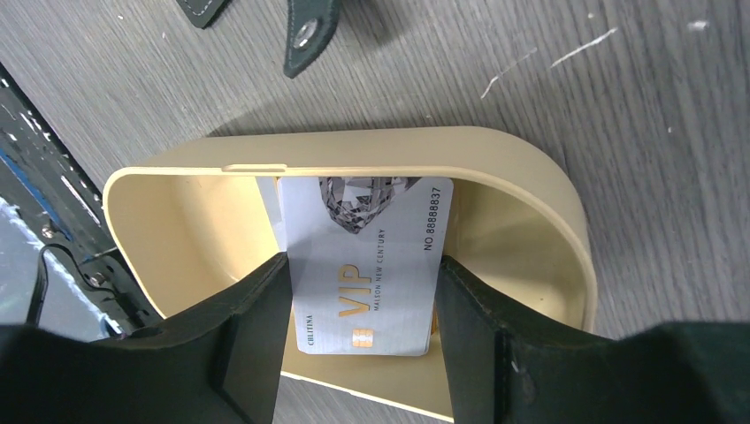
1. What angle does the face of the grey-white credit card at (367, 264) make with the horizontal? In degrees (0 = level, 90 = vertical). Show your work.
Normal (right, down, forward): [-0.06, 0.48, -0.87]
Up: [-0.38, 0.48, -0.79]
Result: 19°
